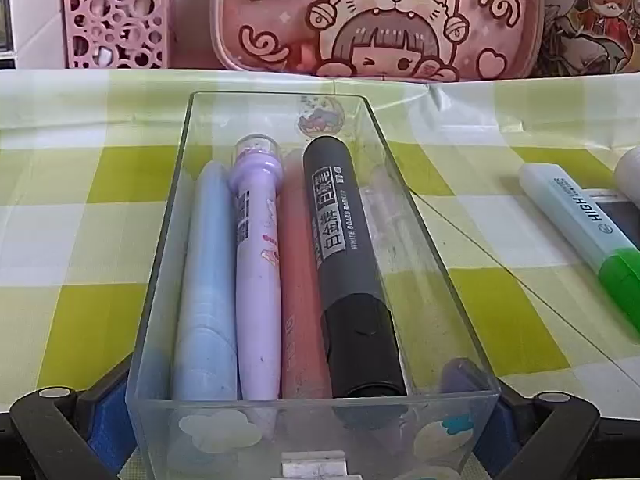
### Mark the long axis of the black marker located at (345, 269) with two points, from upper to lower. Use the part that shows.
(322, 136) and (367, 401)

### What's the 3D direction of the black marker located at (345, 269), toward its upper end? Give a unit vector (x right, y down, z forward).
(-0.08, -0.60, 0.80)

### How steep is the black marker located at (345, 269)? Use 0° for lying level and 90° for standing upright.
2 deg

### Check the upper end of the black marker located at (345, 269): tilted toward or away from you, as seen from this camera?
away

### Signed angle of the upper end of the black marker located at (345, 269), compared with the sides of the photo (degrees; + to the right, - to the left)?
-10

